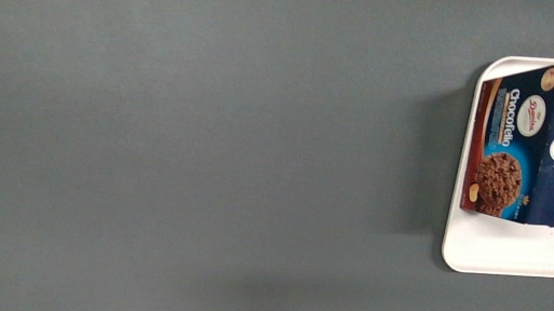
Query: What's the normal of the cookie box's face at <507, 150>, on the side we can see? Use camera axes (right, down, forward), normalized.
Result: x=-0.98, y=-0.04, z=-0.20
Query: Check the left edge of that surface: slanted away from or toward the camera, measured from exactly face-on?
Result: away
